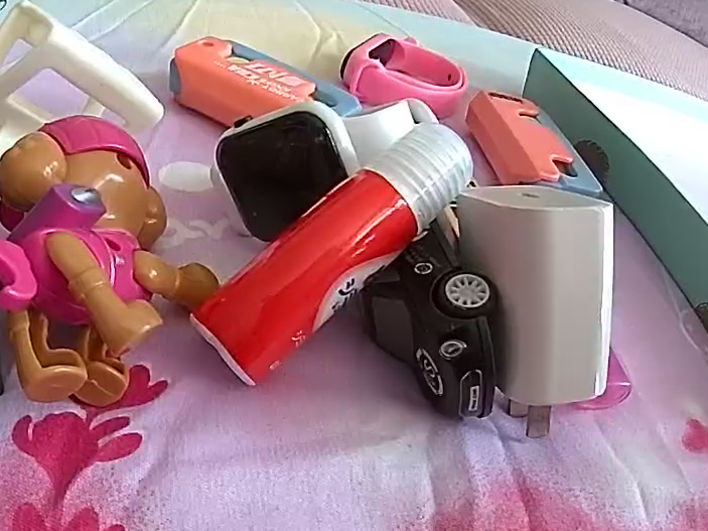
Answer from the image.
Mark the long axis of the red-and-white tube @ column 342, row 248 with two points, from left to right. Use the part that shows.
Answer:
column 222, row 357 and column 461, row 139
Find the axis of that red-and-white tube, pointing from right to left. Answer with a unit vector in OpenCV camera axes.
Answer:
x=-0.70, y=0.64, z=-0.32
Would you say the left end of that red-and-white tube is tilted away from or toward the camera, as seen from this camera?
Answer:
toward the camera
